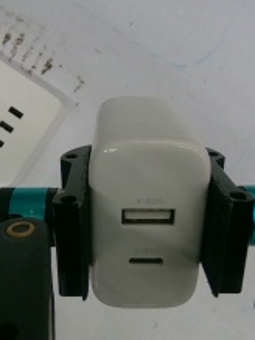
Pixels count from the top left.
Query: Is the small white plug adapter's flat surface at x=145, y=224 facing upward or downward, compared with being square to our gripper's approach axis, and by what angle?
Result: 0°
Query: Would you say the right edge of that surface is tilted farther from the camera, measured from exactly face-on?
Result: yes
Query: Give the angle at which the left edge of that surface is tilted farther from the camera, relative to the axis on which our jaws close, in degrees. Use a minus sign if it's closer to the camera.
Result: -1
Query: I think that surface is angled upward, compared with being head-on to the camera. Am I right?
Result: no
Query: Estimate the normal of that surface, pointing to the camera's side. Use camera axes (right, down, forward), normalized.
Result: (0.08, 0.36, -0.93)
